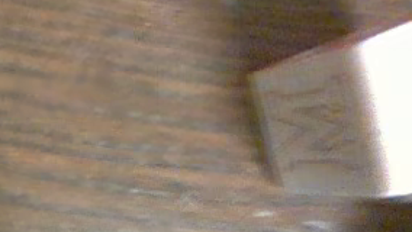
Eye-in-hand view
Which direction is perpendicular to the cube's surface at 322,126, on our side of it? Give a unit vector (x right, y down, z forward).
x=-0.83, y=0.27, z=-0.49
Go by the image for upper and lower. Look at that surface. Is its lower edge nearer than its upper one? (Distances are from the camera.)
No
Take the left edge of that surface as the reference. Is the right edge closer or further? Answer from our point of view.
Closer
